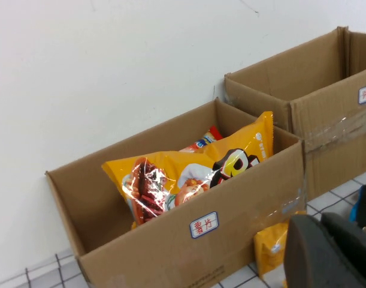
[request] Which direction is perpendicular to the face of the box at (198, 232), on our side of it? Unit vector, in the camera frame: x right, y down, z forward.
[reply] (0.48, 0.37, -0.80)
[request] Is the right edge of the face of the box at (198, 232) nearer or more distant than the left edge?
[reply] More distant.
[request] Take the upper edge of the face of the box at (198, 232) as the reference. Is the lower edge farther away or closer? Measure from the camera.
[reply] Farther away.
